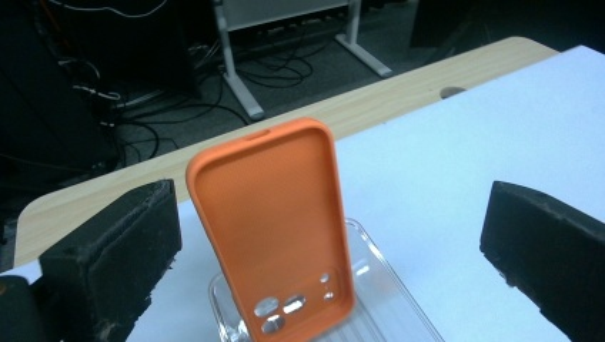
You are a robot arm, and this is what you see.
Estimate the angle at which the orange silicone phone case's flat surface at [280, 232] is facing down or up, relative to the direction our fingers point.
down by 9°
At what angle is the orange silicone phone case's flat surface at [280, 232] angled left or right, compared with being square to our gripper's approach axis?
right by 24°
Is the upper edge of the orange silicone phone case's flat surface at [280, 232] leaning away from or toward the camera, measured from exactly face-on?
toward
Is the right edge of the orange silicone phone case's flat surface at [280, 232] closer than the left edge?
no
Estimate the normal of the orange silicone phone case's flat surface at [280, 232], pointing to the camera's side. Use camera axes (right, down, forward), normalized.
[0.40, 0.41, -0.82]
